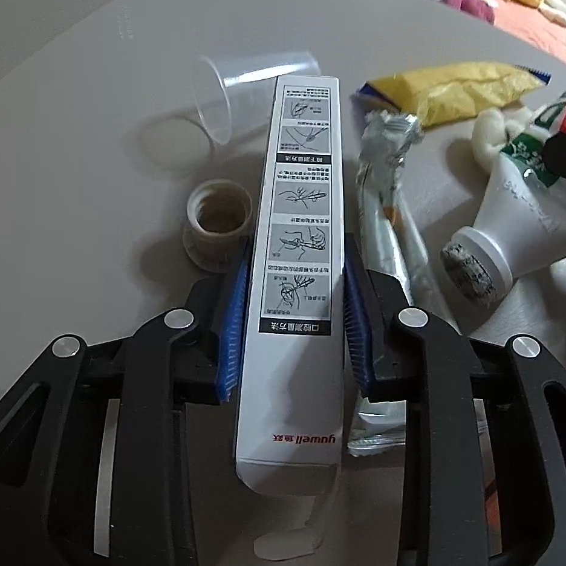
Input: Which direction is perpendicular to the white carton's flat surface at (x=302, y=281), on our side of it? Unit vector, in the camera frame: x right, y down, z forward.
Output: [0.03, -0.32, -0.95]
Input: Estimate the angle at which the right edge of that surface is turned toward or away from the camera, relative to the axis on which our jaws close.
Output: Away from the camera by 3 degrees
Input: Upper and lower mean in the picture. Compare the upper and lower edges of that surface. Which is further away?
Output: The upper edge
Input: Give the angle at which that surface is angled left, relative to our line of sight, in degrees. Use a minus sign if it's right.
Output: -5
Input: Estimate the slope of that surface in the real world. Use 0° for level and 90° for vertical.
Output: 3 degrees
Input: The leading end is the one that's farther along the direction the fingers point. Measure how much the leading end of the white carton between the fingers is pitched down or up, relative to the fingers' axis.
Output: Up by 38 degrees
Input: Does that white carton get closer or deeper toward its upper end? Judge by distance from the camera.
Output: Deeper
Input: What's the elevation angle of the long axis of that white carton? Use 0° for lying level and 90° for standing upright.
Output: 2 degrees
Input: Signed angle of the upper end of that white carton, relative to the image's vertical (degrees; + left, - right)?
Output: -4
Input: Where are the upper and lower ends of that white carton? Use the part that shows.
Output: (x=311, y=76) and (x=283, y=495)
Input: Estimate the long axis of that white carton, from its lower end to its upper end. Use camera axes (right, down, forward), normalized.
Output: [0.08, -0.94, 0.32]
